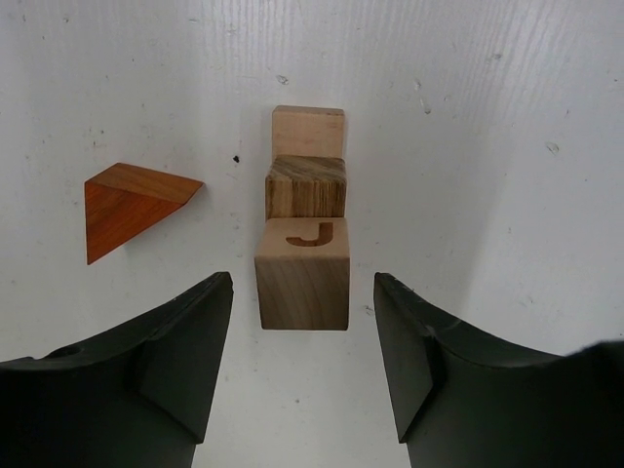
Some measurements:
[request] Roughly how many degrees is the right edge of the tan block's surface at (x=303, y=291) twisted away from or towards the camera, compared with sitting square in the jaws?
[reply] 1° towards the camera
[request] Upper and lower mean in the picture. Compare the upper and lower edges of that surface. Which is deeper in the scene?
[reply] the lower edge
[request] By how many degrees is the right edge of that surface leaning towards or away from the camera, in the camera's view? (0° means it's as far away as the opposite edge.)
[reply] 3° towards the camera
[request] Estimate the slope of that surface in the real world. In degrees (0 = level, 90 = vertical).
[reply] 3°
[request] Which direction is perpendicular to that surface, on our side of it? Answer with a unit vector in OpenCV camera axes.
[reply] [-0.02, 0.41, -0.91]
